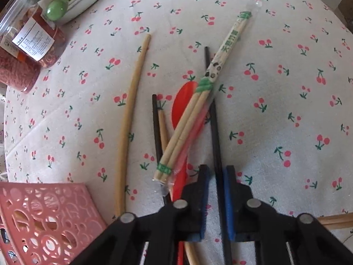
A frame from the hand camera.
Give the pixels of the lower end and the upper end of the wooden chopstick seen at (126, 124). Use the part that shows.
(120, 217) and (149, 34)
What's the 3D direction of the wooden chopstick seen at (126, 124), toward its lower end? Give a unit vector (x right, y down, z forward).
[-0.11, 0.98, -0.16]
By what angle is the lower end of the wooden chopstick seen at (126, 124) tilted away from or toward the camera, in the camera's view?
12° toward
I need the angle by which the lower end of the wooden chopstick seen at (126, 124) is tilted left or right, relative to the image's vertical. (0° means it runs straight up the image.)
9° left
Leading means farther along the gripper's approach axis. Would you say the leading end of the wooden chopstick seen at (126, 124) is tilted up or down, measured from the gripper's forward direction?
up
